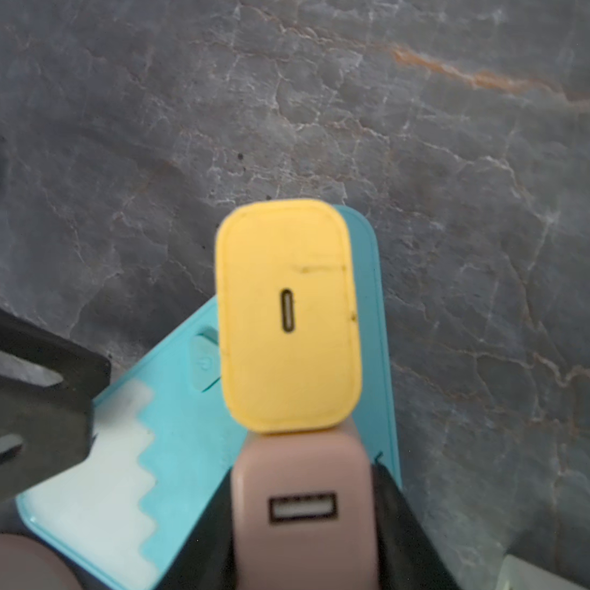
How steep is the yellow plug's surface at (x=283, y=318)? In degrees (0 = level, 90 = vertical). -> 13 degrees.
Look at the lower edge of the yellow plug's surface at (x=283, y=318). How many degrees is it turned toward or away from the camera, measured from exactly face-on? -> 3 degrees toward.
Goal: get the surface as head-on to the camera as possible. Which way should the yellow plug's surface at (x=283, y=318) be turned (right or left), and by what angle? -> Turn it 1 degree right.
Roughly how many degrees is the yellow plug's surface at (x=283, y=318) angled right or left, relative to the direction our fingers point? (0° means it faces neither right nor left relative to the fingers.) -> 2 degrees right.
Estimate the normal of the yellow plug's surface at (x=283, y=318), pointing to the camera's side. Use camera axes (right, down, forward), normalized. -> (0.01, -0.12, -0.99)
